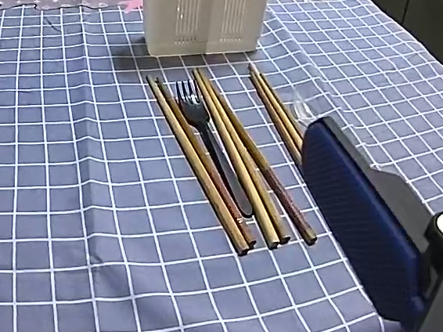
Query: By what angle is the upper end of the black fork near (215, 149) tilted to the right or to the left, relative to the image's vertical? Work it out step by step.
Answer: Ends: upper (179, 82); lower (250, 217)
Result: 28 degrees to the left
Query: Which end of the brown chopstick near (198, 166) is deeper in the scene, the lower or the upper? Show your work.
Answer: Ends: upper (151, 77); lower (244, 253)
Axis, lower to upper (right, down, forward): (-0.41, -0.69, 0.60)
Result: the upper end
